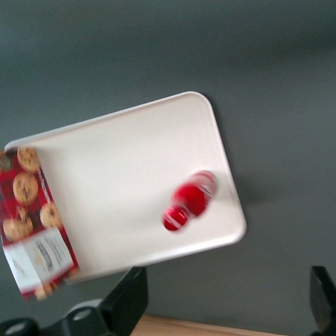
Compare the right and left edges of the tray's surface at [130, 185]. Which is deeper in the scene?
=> left
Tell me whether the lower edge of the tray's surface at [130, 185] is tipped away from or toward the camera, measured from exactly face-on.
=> away
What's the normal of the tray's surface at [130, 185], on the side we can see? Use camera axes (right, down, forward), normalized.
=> x=-0.26, y=0.13, z=-0.96
